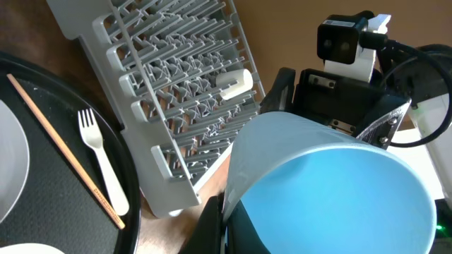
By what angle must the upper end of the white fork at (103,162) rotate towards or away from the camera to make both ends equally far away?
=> Turn it 6 degrees away from the camera.
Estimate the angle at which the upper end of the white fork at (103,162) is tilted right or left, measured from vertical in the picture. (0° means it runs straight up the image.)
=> 23 degrees left.
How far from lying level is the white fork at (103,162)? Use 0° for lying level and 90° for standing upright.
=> 2 degrees.
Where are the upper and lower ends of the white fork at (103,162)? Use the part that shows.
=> (81,110) and (125,213)
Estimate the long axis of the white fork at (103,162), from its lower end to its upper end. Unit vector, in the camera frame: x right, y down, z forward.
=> x=-0.32, y=-0.94, z=-0.13
